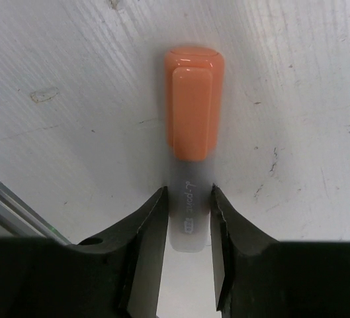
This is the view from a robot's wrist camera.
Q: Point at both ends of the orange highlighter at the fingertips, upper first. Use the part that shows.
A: 197,47 and 187,251
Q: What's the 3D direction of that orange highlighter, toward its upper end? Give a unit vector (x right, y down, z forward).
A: (0.00, -0.79, -0.62)
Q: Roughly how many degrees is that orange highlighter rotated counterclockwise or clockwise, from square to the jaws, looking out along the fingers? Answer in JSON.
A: {"direction": "CW", "degrees": 3}
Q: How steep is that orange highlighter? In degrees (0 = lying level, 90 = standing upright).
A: 3°
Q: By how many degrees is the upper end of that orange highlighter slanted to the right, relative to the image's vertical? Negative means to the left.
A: 3
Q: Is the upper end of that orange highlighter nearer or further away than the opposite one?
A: Nearer
